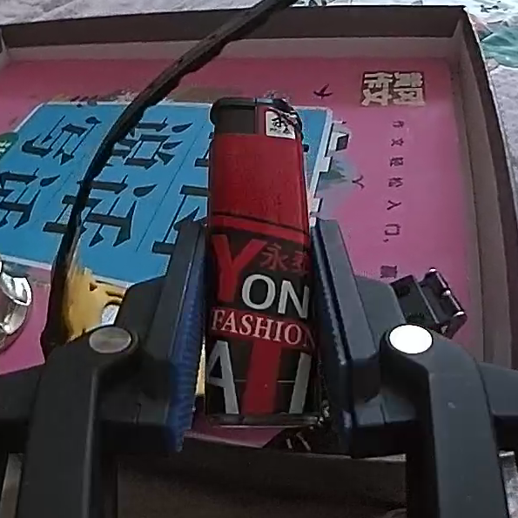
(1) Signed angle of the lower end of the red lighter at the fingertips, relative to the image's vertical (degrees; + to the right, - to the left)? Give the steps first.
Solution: Ends: lower <262, 427>; upper <256, 97>
Result: 1
